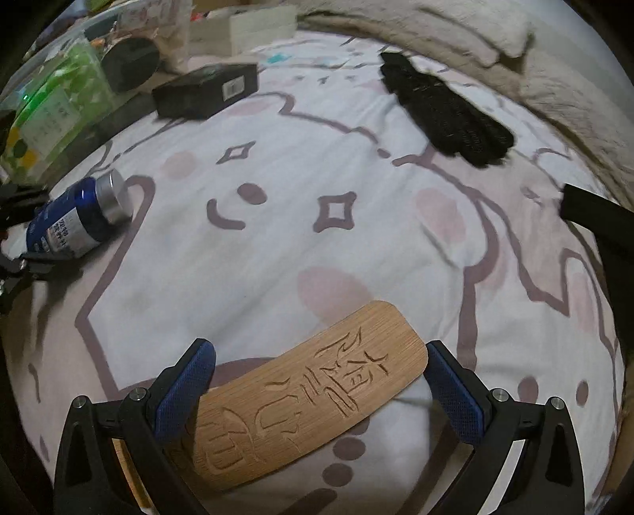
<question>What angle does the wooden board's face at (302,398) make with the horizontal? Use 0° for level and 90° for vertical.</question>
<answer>1°</answer>
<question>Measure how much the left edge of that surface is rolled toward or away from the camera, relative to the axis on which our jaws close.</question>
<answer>toward by 3°</answer>
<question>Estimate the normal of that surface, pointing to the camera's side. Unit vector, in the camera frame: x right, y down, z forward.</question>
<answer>[0.04, -0.54, -0.84]</answer>
